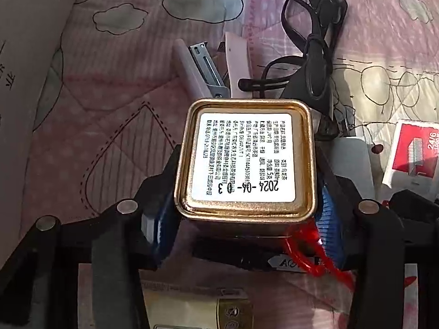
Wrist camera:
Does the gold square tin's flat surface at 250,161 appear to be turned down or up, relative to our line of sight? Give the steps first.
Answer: Normal (right, down, forward): [-0.15, -0.35, -0.92]
Result: up
